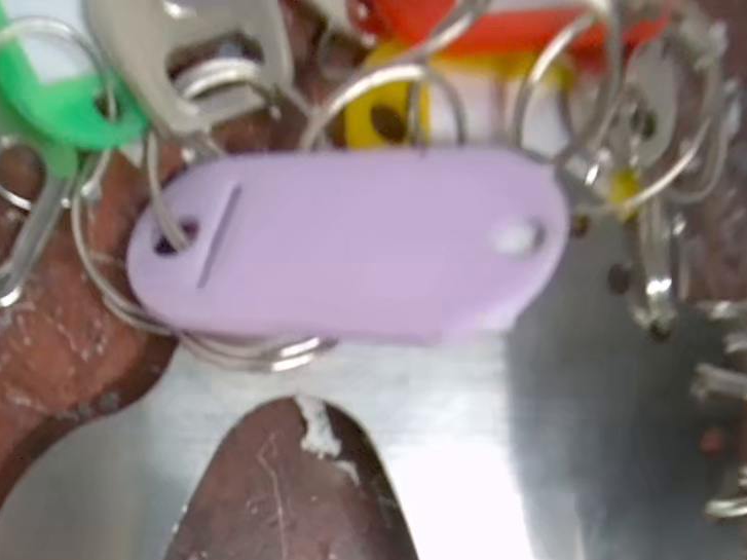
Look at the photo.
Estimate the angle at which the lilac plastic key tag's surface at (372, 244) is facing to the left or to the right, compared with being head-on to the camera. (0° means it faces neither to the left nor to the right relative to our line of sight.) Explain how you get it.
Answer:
Normal (right, down, forward): (-0.19, -0.61, -0.77)
Result: 15° left
